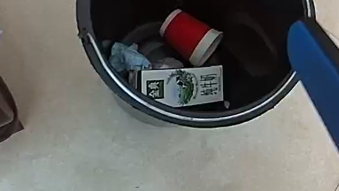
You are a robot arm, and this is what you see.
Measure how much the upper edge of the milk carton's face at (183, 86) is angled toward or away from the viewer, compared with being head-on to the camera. 4 deg toward
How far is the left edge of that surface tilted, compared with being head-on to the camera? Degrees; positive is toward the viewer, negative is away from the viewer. 33
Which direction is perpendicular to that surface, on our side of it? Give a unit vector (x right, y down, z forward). (0.52, 0.08, -0.85)
